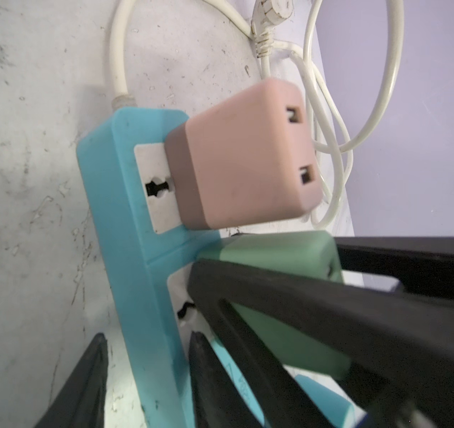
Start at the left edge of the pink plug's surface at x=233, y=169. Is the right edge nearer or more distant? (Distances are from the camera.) Nearer
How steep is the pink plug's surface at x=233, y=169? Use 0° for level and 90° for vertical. 87 deg
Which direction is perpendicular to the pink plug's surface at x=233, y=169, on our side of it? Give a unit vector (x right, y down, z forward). [-0.45, 0.28, -0.84]
